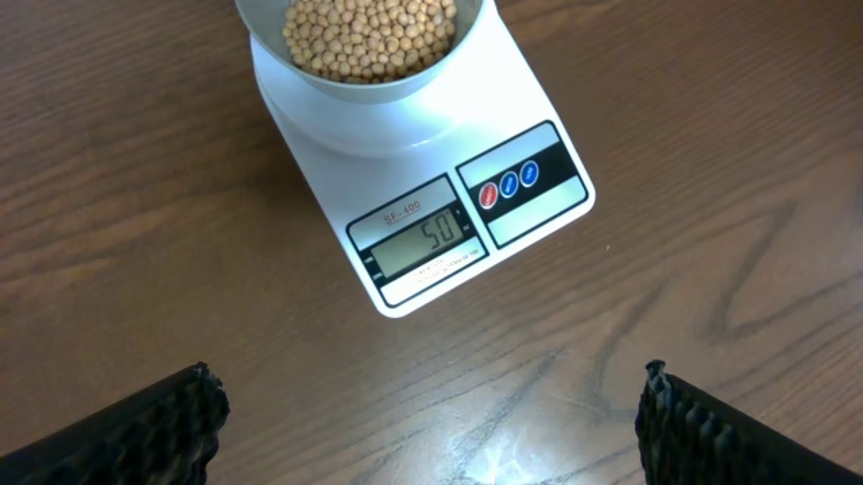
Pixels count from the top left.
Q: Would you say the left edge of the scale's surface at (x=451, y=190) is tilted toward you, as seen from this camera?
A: yes
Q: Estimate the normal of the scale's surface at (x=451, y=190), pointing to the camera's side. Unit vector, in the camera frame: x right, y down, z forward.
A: x=0.12, y=-0.03, z=-0.99
